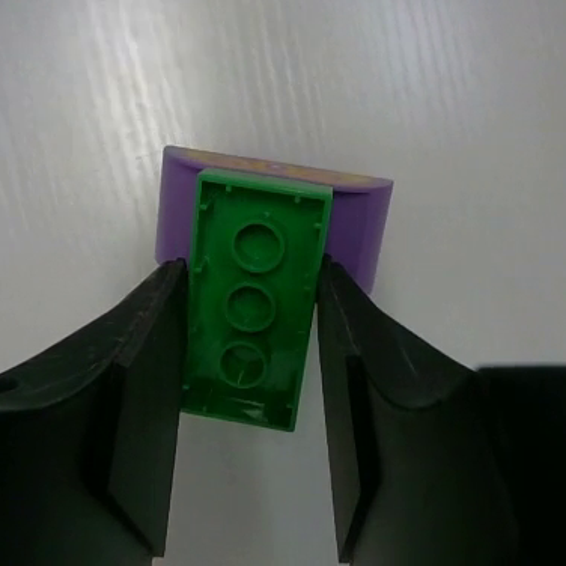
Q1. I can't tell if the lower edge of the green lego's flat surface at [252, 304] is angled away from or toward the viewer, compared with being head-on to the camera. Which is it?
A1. Away.

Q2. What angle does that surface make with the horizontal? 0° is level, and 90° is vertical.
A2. 17°.

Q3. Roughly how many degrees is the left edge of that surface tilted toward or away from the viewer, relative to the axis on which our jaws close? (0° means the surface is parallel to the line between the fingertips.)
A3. Away by 6°.

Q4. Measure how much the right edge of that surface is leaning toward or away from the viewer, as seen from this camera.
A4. Toward by 9°.

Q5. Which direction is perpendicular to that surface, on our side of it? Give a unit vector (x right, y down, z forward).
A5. (-0.10, 0.34, -0.94)

